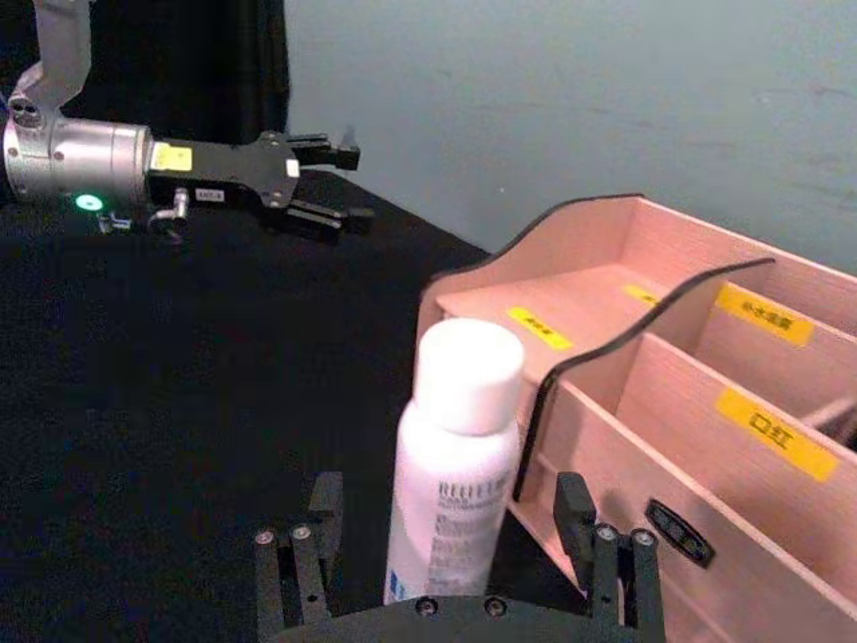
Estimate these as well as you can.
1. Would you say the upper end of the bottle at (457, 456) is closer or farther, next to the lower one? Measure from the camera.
Closer
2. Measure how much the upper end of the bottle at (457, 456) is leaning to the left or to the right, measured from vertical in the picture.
8 deg to the right
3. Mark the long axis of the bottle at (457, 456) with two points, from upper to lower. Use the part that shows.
(477, 318) and (435, 612)
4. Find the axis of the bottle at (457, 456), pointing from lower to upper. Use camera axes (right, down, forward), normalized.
[0.09, -0.91, -0.41]
